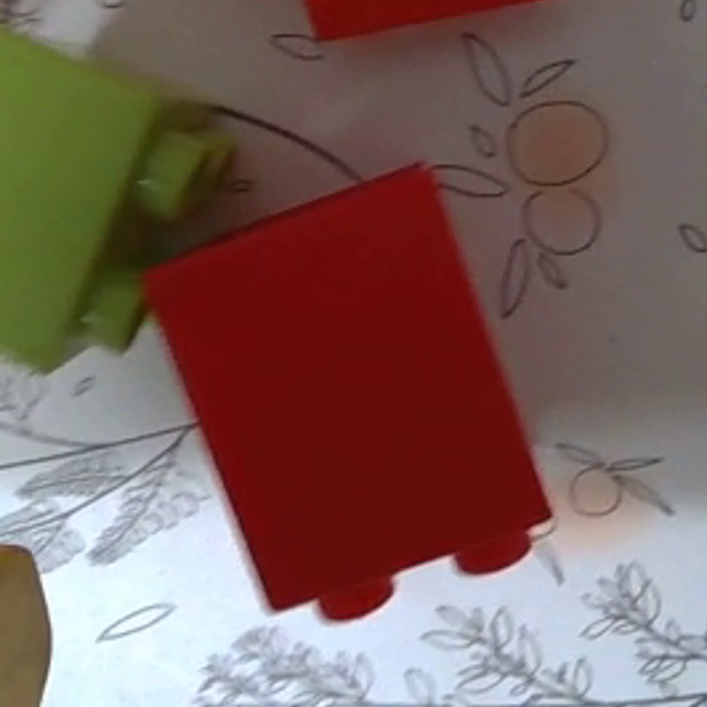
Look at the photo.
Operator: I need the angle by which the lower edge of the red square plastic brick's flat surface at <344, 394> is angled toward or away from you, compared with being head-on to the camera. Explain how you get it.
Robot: Normal (right, down, forward): x=-0.03, y=0.19, z=-0.98
Result: 13 deg away
